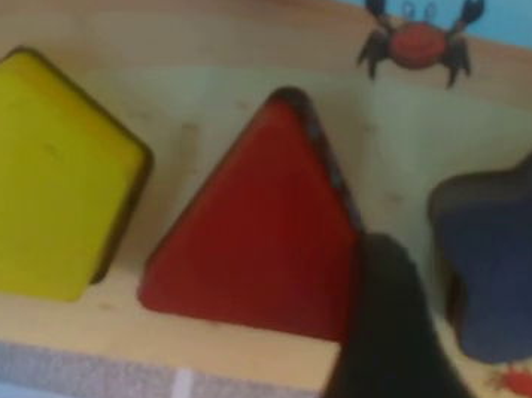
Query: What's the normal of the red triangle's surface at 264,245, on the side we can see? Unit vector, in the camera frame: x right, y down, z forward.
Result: [-0.09, 0.31, -0.95]
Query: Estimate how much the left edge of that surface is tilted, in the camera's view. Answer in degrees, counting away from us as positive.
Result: 6
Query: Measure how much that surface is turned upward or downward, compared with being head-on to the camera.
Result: downward by 21 degrees
